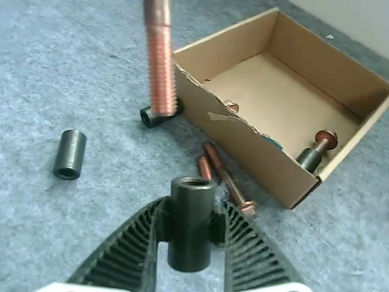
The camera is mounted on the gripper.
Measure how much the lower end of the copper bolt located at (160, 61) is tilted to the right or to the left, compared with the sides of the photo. 5 degrees right
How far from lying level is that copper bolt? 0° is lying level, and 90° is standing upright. 43 degrees
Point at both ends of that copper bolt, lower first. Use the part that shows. (165, 116) and (155, 0)
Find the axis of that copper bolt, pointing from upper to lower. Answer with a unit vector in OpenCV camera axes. (0.07, 0.99, 0.14)
